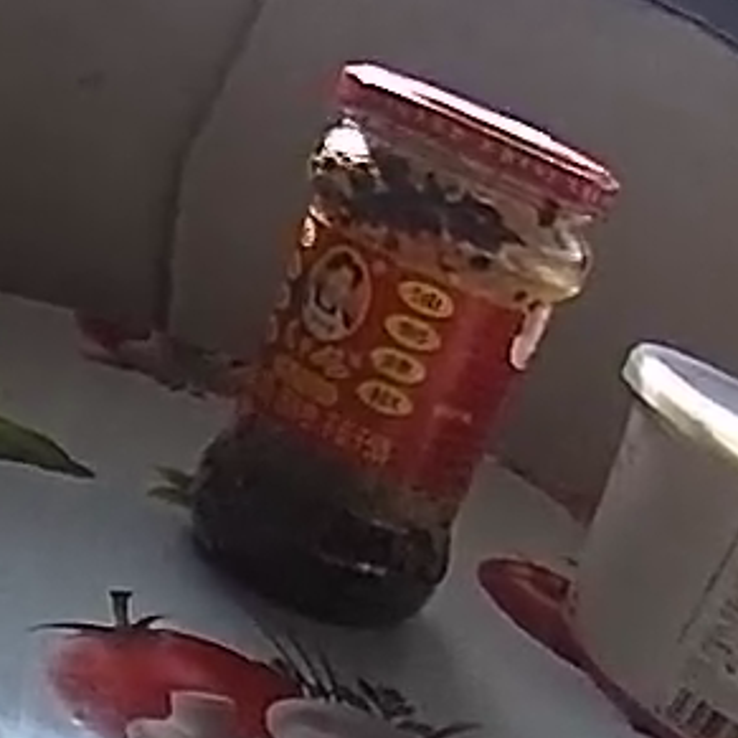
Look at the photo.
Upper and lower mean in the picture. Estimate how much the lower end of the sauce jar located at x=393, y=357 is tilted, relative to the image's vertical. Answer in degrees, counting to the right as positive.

-22

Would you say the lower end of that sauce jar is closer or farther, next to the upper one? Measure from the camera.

Farther

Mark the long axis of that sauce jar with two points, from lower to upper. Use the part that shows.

x=287, y=609 and x=493, y=109

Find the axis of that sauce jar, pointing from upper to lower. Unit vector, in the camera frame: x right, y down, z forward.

[-0.38, 0.89, 0.24]

